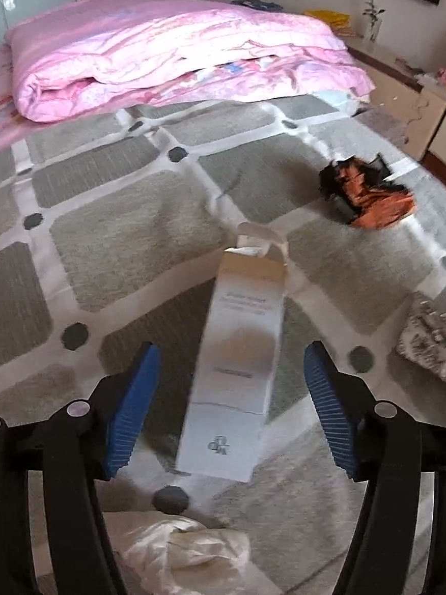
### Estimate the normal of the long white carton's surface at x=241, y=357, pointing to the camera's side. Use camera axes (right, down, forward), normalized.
(0.08, -0.43, -0.90)

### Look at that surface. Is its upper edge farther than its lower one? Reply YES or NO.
YES

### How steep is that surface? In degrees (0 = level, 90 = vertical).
3°.

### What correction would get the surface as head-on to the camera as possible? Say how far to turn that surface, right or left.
Turn it 8° left.

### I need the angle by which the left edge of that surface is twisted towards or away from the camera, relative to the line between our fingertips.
5° towards.

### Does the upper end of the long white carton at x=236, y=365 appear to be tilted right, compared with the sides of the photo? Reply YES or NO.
YES

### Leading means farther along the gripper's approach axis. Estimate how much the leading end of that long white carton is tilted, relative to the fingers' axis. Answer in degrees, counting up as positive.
44

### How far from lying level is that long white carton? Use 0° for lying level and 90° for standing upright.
3°.

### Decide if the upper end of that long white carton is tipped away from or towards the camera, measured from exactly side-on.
Away.

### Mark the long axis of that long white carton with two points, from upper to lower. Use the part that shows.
x=258, y=248 and x=211, y=479

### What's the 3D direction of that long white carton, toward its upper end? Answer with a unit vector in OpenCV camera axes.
(0.21, -0.88, 0.43)

